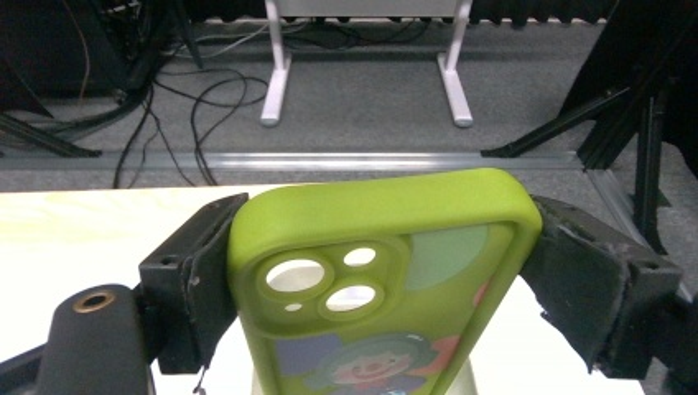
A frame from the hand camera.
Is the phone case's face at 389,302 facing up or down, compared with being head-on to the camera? down
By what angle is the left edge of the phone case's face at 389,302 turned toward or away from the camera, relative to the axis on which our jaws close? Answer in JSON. {"direction": "toward", "degrees": 10}
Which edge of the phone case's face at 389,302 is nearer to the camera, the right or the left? the left edge
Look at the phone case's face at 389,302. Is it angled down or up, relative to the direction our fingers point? down
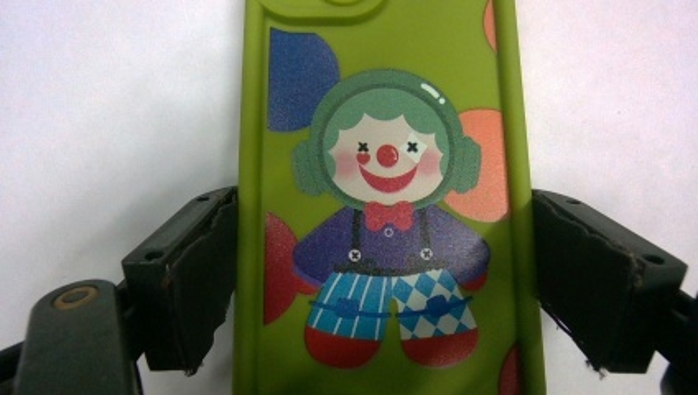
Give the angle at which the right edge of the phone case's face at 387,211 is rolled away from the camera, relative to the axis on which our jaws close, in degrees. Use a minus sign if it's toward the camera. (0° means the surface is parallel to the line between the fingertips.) 0
